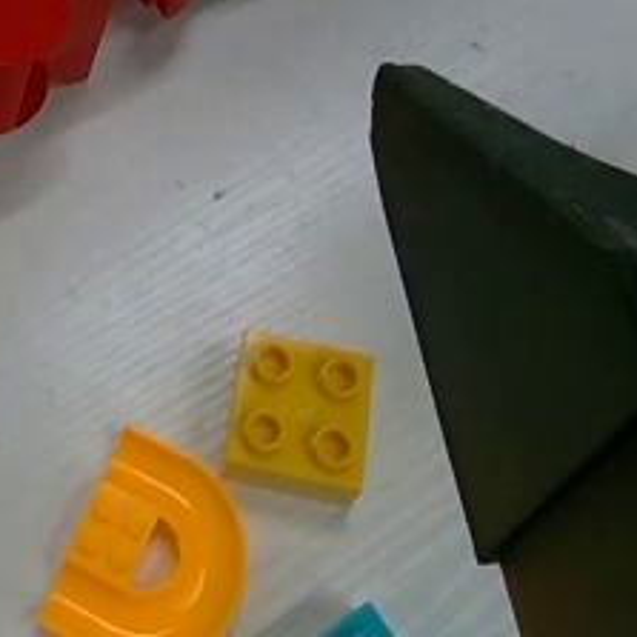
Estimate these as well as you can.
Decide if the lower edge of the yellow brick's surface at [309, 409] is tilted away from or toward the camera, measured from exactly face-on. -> toward
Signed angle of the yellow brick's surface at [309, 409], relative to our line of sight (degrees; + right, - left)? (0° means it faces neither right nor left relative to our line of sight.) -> 8
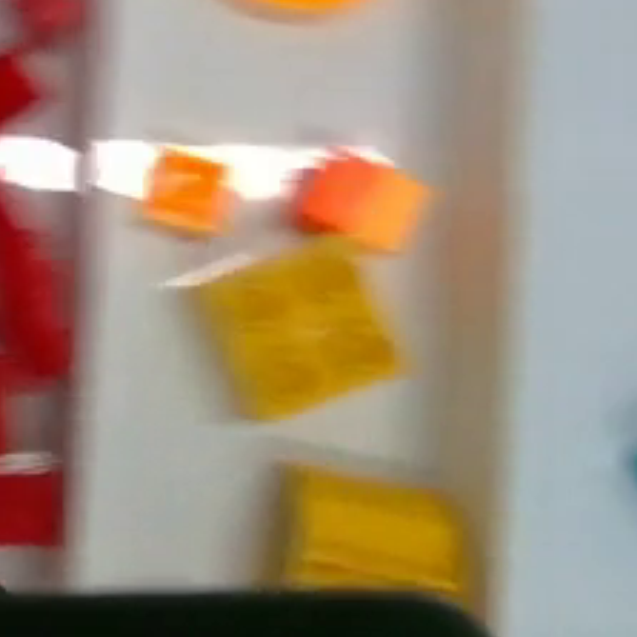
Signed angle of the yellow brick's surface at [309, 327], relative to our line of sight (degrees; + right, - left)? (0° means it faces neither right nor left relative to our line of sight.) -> 14
